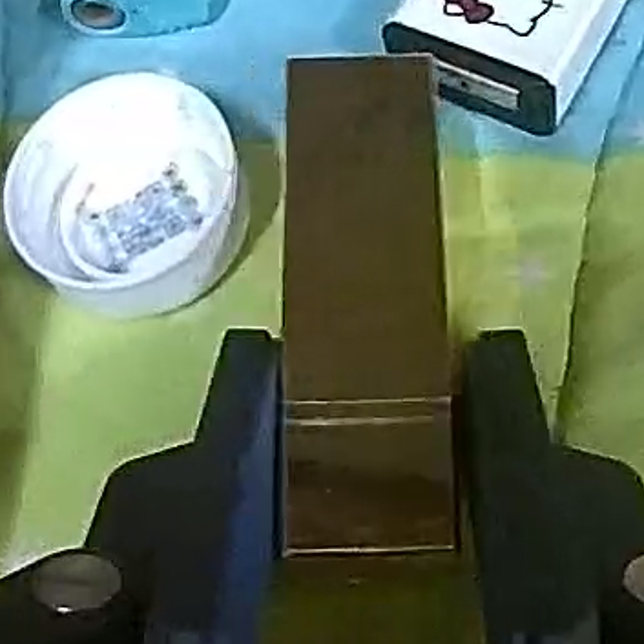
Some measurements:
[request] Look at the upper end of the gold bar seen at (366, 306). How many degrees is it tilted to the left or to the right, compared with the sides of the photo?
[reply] 1° left
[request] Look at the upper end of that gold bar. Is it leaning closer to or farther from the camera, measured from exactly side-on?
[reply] farther
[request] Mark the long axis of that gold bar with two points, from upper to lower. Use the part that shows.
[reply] (363, 55) and (369, 555)
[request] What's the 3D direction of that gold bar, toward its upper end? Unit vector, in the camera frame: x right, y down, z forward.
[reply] (0.01, -0.92, 0.38)
